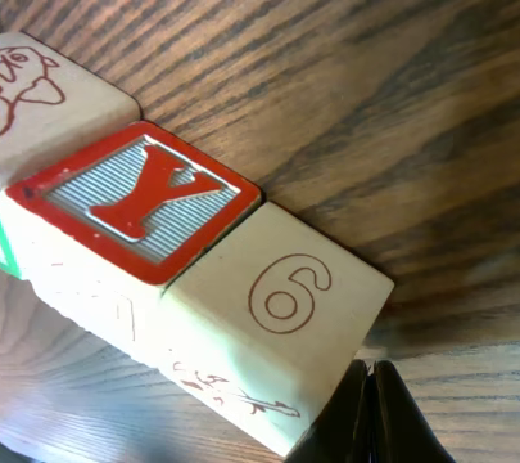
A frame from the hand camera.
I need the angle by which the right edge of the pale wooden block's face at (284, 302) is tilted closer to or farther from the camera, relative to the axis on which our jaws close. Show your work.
Normal (right, down, forward): x=0.06, y=-0.56, z=-0.83
Line between the fingertips: x=0.97, y=0.01, z=-0.25
Result: Farther by 15 deg
